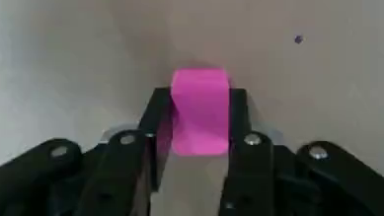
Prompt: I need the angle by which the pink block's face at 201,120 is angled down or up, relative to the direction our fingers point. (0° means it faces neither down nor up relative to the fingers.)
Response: 2° down.

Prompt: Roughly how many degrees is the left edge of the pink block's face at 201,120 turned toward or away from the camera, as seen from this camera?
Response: 1° toward the camera.

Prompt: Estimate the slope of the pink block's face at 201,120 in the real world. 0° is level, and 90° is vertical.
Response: 3°.

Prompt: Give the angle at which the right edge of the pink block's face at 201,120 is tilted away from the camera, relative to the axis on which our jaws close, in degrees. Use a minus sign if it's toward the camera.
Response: 5

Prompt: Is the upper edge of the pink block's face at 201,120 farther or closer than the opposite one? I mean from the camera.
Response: Closer.

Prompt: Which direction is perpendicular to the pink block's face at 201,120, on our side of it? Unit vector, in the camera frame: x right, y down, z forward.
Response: x=0.00, y=0.46, z=-0.89

